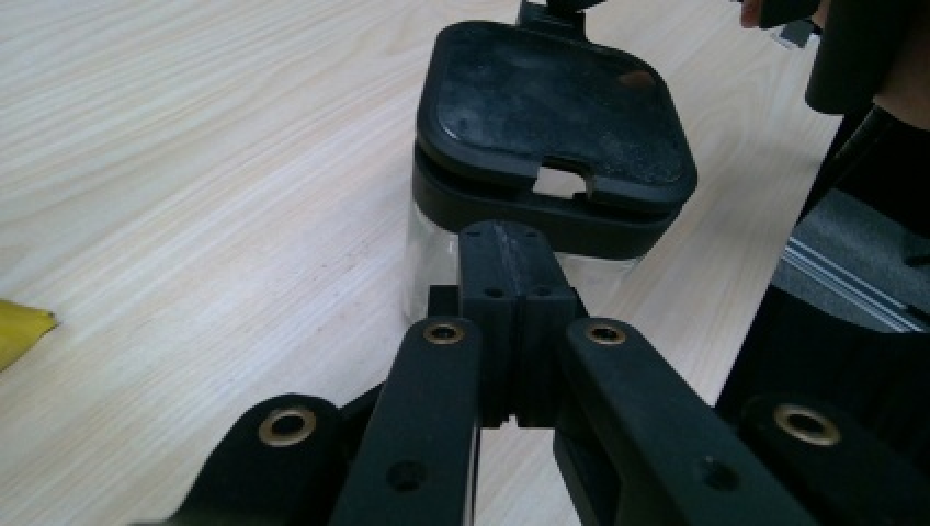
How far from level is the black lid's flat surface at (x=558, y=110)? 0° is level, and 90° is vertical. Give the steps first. Normal (right, down, forward): (0.17, -0.59, -0.79)
Up: (0.15, -0.57, -0.81)
Result: 2 degrees.
